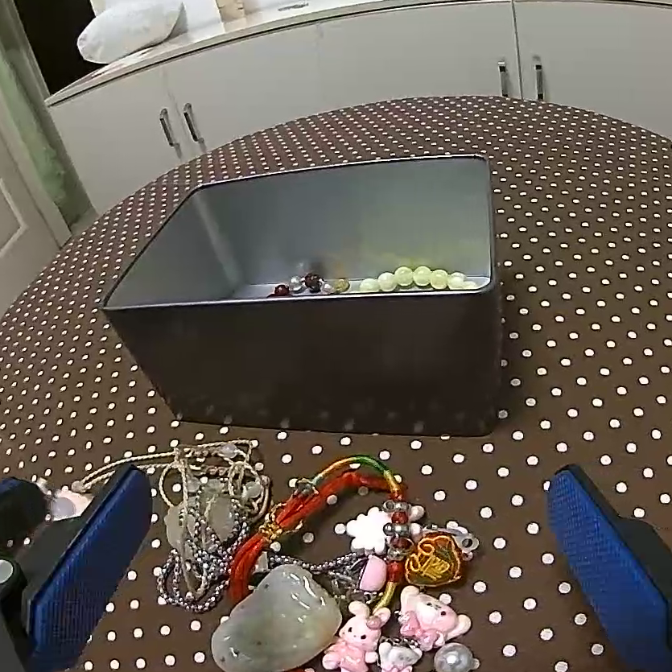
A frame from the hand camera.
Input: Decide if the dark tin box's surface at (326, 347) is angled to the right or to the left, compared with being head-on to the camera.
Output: Left
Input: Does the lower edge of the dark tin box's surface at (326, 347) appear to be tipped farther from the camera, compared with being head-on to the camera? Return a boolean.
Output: True
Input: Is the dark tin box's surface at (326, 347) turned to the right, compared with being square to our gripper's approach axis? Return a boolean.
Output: False
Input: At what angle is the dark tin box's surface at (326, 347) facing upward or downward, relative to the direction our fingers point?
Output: 30° down
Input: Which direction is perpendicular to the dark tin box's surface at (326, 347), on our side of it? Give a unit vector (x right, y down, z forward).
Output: [-0.21, 0.70, -0.68]
